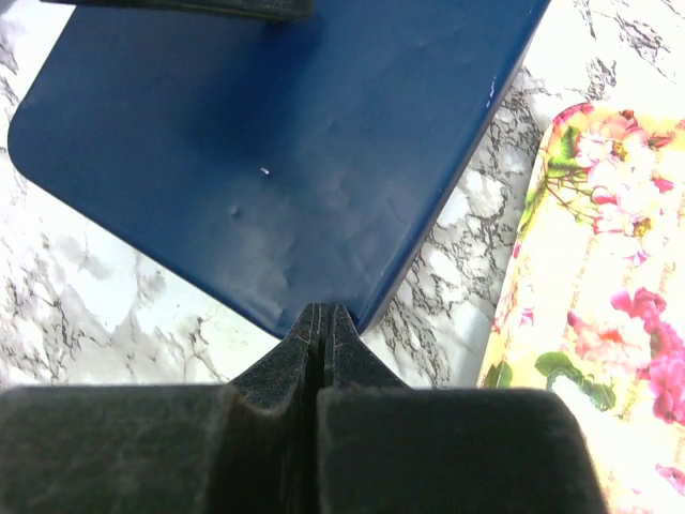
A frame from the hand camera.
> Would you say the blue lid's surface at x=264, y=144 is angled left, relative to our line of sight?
yes
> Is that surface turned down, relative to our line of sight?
no
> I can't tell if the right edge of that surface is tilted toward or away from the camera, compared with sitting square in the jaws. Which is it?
toward
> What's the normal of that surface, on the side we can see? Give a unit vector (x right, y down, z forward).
(-0.18, -0.11, -0.98)
